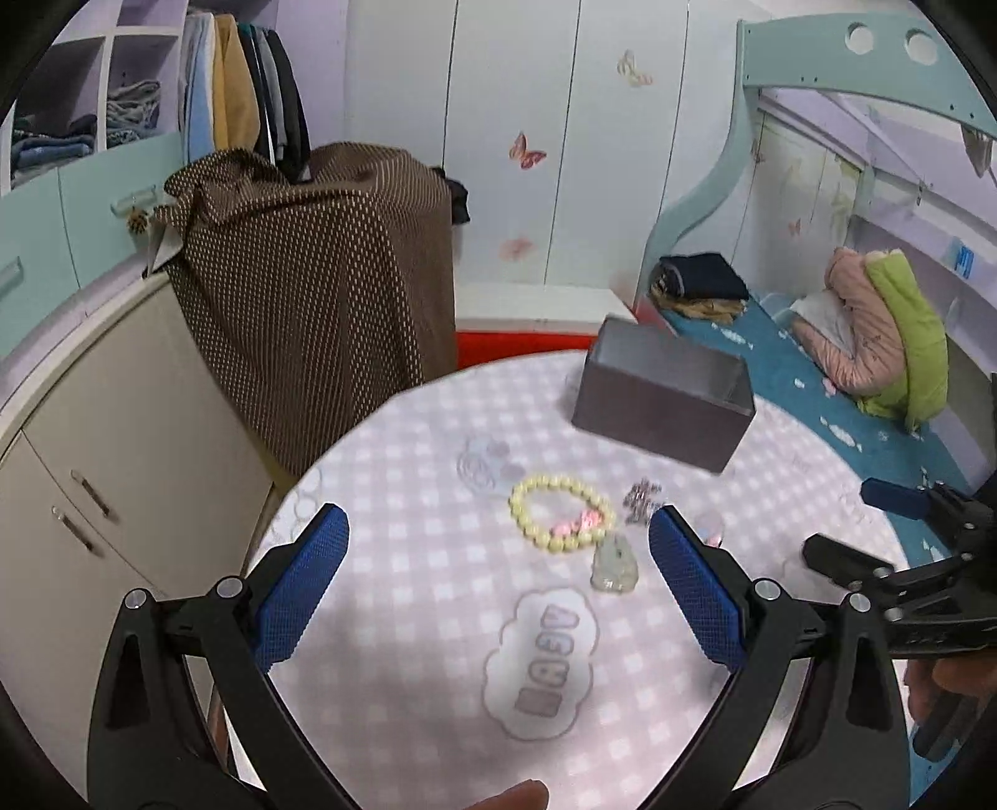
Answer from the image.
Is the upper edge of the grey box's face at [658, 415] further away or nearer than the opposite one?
nearer
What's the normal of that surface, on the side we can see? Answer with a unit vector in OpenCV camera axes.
[-0.42, 0.56, -0.72]
